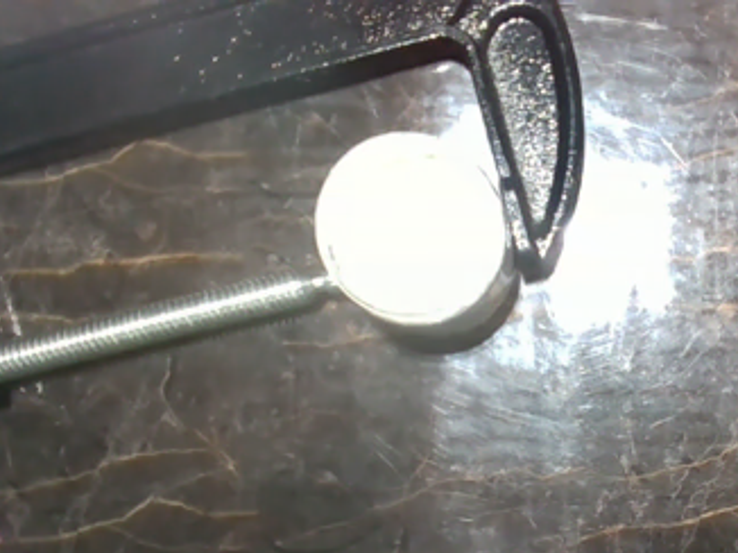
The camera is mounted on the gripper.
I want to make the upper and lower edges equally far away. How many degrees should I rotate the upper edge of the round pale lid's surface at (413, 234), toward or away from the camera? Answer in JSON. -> {"turn": "toward", "degrees": 5}
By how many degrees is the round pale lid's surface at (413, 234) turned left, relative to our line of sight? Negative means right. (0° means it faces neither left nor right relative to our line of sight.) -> 5
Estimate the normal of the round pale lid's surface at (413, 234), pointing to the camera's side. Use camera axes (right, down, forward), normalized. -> (-0.14, -0.05, -0.99)
